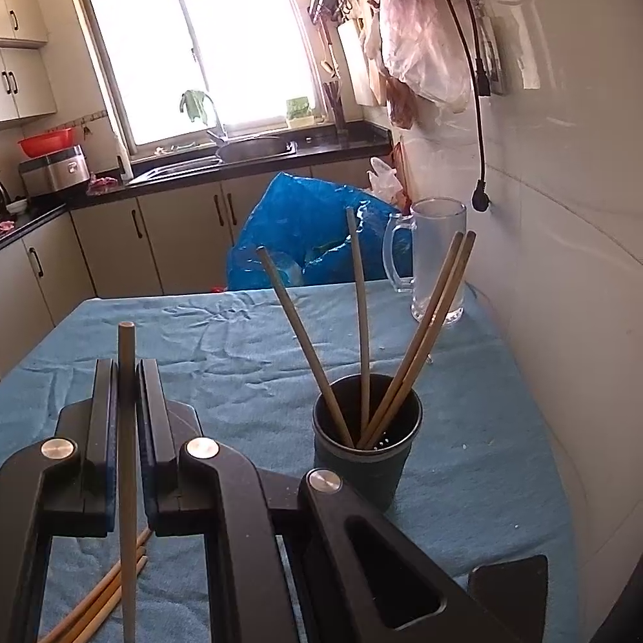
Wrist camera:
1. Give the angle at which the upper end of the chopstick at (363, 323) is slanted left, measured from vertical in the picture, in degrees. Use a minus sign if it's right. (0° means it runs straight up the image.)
4
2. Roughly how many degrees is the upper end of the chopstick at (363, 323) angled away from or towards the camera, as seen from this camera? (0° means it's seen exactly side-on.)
Towards the camera by 7 degrees
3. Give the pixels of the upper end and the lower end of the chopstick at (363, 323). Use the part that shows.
(349, 207) and (363, 439)
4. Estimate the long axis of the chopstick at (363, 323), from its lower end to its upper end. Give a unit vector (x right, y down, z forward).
x=-0.09, y=-0.99, z=-0.10
